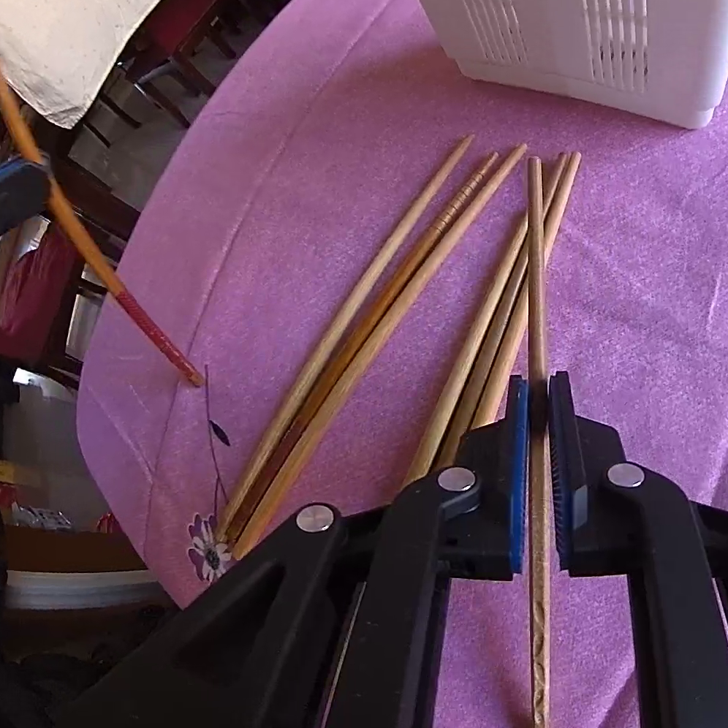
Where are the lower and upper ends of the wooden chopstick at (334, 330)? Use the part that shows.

(222, 536) and (472, 136)

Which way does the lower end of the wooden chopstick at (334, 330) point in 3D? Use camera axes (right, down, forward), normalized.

[-0.54, 0.83, 0.17]

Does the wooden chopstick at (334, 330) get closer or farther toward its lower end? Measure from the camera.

farther

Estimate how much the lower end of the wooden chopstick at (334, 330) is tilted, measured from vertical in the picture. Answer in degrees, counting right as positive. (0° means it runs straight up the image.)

-32

